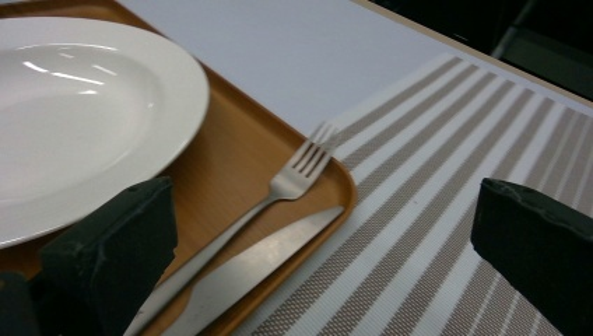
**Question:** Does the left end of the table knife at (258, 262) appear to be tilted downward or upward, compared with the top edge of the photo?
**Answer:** downward

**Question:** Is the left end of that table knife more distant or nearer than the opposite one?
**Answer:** nearer

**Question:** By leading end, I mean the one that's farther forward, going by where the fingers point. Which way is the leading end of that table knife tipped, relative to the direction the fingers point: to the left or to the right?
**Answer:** to the right

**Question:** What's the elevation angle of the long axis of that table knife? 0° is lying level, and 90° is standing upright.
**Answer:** 1 deg

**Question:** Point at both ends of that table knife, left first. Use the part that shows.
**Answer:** (162, 333) and (338, 203)

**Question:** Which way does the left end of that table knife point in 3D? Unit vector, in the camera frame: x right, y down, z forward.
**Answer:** (-0.73, 0.43, -0.53)

